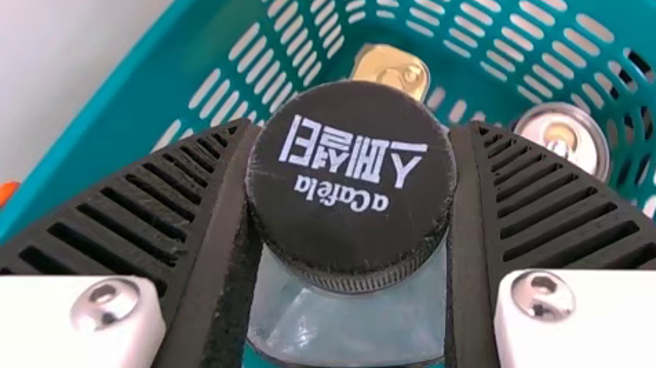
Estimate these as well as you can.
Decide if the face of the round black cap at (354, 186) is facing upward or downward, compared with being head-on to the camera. Up
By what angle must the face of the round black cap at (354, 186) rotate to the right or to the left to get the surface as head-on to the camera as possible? Turn it 6° right
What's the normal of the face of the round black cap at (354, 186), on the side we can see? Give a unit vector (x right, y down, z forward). x=-0.15, y=-0.32, z=-0.94
